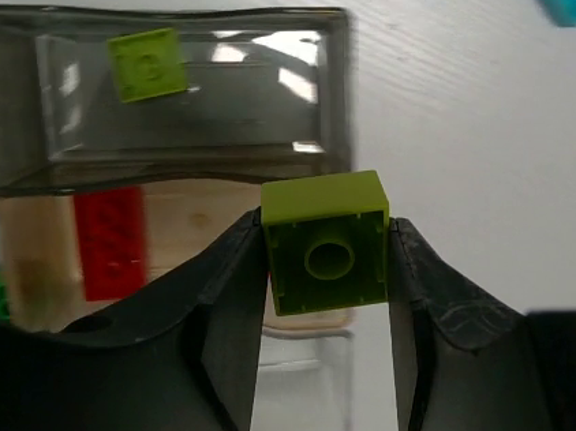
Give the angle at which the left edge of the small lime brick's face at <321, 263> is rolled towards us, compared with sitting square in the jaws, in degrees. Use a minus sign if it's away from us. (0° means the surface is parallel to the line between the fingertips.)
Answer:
7
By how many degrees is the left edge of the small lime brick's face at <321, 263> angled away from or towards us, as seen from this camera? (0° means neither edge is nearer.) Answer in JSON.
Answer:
{"direction": "towards", "degrees": 4}
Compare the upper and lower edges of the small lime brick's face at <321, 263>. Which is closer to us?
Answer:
upper
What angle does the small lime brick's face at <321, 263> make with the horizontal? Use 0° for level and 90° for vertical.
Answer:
10°
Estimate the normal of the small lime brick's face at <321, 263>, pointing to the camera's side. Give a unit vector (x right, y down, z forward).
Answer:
(0.00, 0.48, -0.88)
